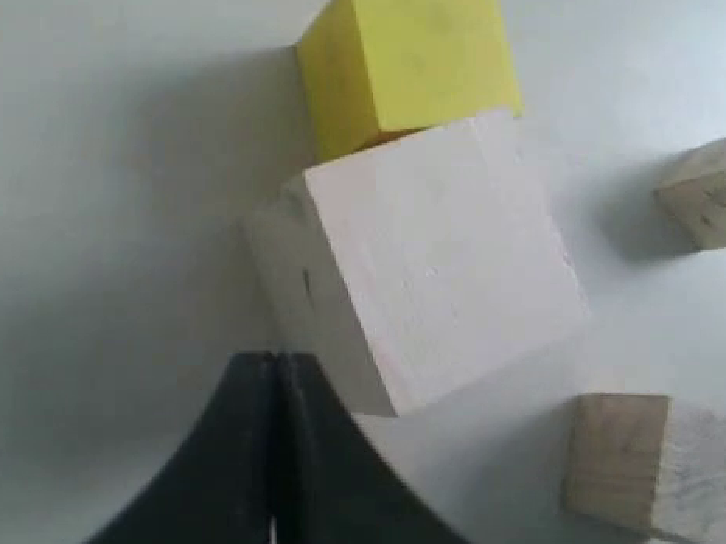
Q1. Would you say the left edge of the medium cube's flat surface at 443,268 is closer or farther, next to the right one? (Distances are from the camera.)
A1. Closer.

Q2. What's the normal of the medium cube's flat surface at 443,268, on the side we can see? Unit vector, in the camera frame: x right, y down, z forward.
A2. [0.40, -0.11, -0.91]

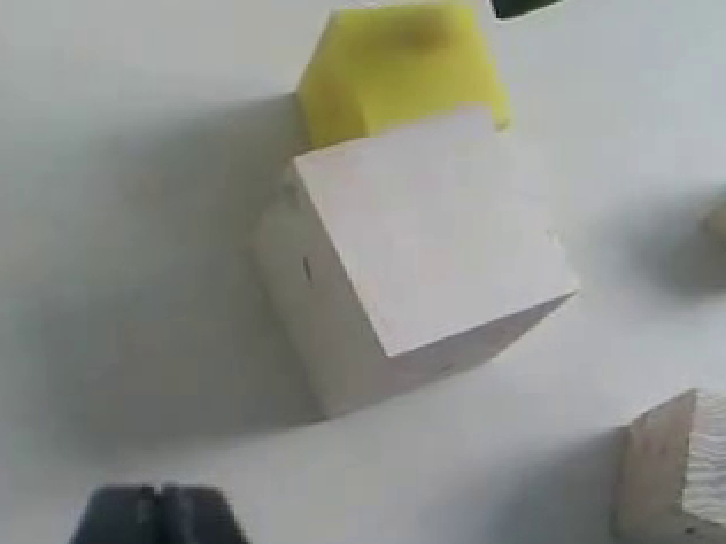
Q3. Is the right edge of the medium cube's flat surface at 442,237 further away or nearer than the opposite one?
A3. Further away.

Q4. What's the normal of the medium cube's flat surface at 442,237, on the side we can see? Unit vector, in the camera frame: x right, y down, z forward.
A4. [0.28, -0.39, -0.87]

